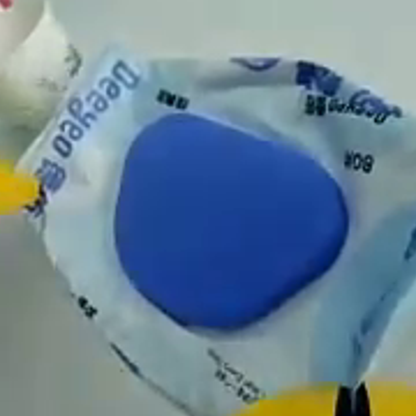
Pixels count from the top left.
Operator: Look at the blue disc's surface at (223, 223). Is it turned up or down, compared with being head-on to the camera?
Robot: up
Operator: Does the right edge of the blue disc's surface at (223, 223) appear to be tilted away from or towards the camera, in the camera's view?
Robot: towards the camera
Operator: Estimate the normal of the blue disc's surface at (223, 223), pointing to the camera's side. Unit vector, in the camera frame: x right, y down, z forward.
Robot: x=-0.61, y=-0.34, z=-0.72
